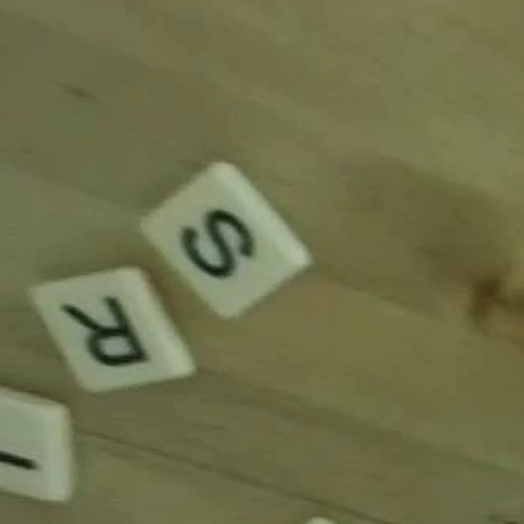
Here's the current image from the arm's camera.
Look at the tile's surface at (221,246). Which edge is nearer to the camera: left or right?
Right.

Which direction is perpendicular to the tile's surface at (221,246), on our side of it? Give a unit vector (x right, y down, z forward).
x=-0.46, y=0.26, z=-0.85

